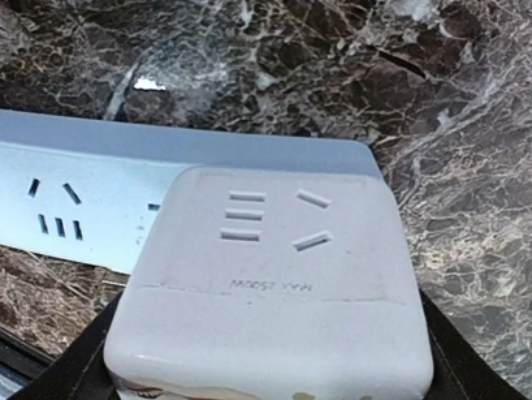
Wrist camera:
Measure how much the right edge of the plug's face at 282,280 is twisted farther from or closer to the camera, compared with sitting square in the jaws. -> Farther from the camera by 4°.
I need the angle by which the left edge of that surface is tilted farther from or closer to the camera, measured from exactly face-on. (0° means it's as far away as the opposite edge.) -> Closer to the camera by 6°.
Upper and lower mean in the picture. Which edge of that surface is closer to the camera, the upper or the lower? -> The lower edge.
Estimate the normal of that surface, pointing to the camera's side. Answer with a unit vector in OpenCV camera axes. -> (0.06, -0.76, -0.65)
